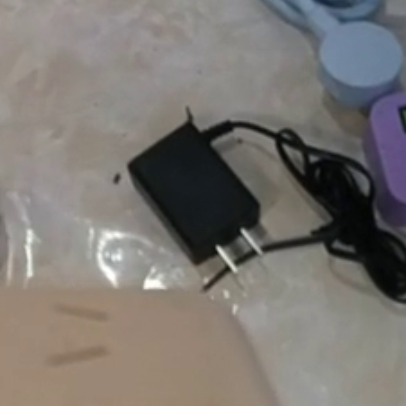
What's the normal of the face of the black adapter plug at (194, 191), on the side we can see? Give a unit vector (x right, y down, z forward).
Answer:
[-0.07, -0.31, -0.95]
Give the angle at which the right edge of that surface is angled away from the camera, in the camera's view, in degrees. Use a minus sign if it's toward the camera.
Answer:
-5
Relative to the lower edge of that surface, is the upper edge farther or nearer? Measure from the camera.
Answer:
Farther.
